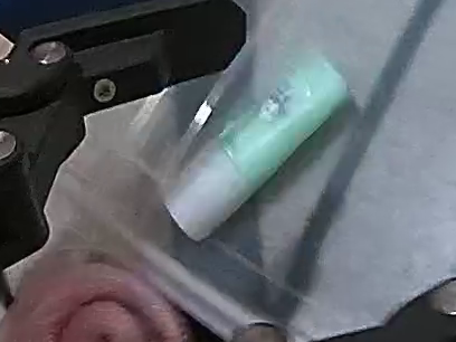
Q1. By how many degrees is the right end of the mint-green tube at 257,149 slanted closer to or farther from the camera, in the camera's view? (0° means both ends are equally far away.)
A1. 0 degrees.

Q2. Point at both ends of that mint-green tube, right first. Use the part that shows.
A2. 338,72 and 179,227

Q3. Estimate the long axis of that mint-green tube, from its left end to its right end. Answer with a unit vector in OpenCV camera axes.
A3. [0.73, -0.68, -0.06]

